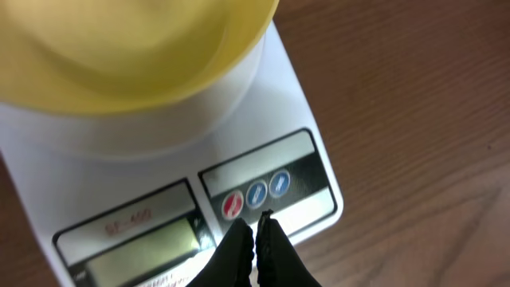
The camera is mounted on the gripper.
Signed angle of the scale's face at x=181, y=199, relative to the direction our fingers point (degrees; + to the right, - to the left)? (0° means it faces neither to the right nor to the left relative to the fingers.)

15

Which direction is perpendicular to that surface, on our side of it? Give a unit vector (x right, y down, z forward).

(0.23, 0.01, -0.97)

